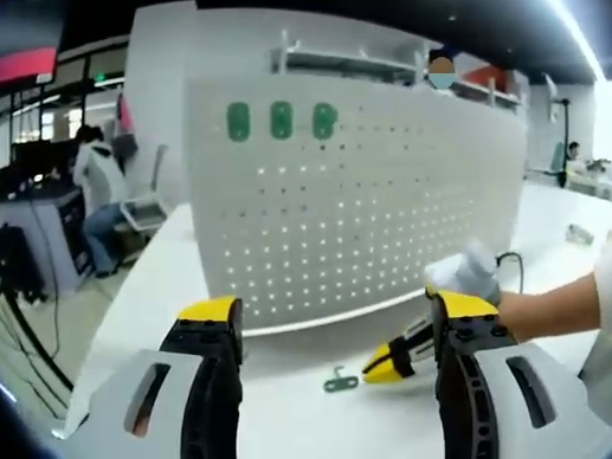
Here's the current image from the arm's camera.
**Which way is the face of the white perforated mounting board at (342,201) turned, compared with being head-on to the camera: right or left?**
right

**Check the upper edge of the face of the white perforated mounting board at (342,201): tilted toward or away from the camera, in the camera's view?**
toward

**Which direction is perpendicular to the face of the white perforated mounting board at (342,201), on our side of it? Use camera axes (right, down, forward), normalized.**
[0.27, 0.37, -0.89]

